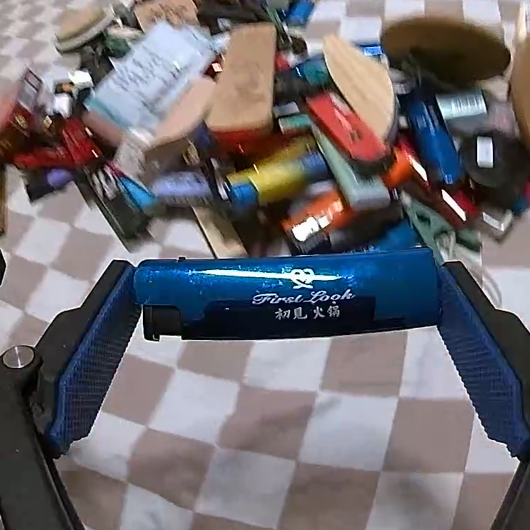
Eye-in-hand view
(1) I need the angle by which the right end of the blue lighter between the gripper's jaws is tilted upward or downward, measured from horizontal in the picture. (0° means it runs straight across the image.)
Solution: up by 4 degrees
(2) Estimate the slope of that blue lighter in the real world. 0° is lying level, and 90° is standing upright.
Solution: 8 degrees
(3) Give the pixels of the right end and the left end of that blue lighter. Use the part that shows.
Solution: column 452, row 281 and column 132, row 305
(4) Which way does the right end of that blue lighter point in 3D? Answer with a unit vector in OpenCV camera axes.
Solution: [1.00, -0.06, -0.02]
